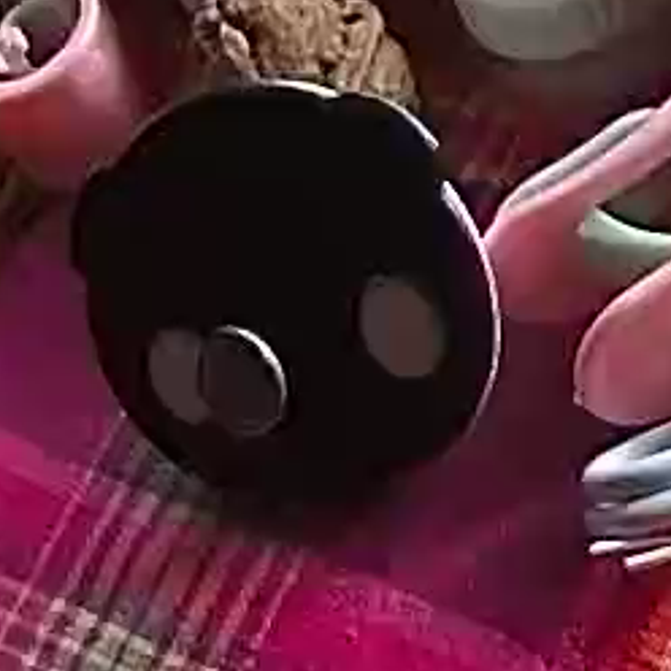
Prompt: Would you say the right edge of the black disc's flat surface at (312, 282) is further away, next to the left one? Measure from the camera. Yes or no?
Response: no

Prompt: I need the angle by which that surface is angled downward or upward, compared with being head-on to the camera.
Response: down by 18 deg

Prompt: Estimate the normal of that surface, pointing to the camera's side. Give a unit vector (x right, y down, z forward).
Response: [-0.42, 0.30, -0.85]

